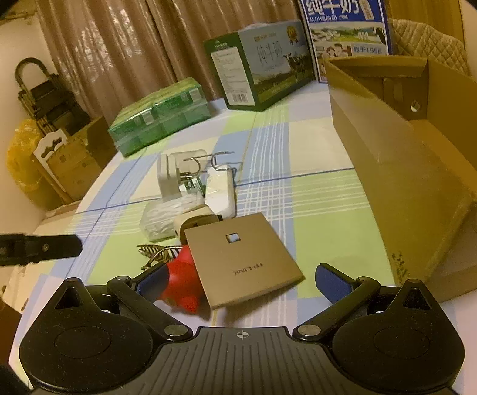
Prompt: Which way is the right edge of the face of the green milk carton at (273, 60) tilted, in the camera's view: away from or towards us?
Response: away from us

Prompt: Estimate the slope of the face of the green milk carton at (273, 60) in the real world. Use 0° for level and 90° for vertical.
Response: 89 degrees

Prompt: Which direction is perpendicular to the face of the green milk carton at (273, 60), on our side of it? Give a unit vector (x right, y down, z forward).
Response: [0.68, 0.30, -0.66]

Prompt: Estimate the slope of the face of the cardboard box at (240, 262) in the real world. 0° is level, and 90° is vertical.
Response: 20 degrees

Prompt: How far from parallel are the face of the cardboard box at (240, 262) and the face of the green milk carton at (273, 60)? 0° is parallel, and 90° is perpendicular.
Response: 75 degrees

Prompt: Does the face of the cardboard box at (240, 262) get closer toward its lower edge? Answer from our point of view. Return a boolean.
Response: true

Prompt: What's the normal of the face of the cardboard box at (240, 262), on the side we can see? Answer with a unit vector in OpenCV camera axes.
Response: [0.06, -0.74, -0.67]

